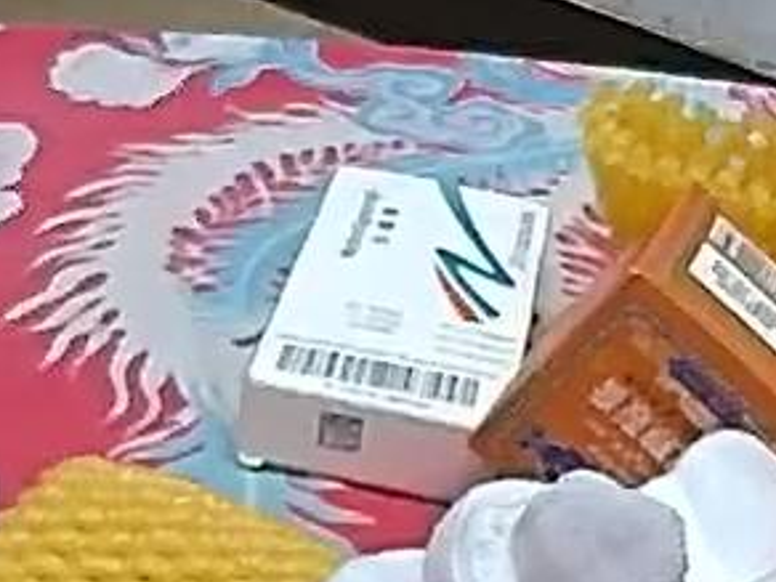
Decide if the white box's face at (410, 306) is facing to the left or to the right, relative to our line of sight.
To the right
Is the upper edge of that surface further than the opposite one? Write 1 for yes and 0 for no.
1
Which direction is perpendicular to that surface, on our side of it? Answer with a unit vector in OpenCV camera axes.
[0.13, -0.84, -0.53]
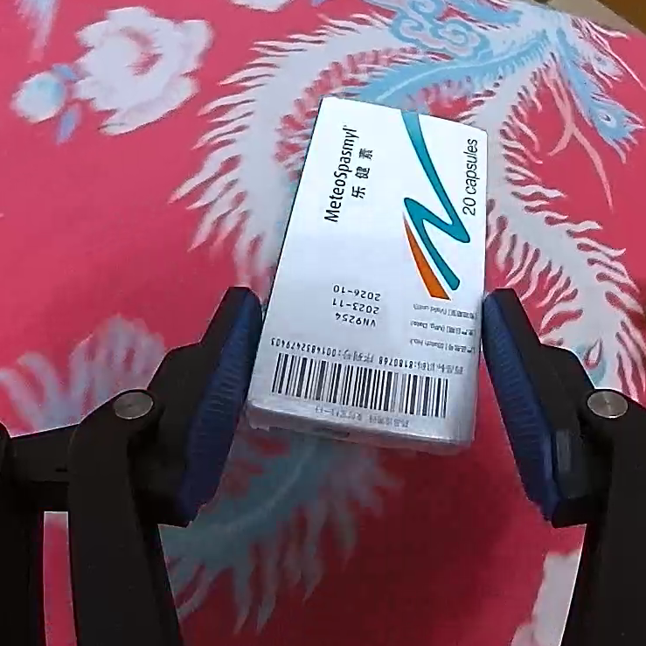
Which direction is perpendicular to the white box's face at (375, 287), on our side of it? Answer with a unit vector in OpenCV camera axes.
[0.06, -0.32, -0.95]
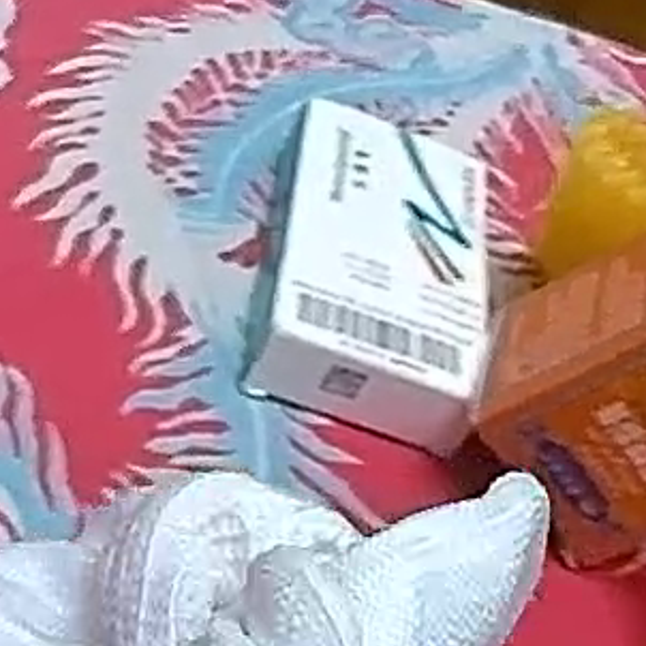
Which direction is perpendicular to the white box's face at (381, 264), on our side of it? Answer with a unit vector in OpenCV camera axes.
[0.37, -0.66, -0.65]
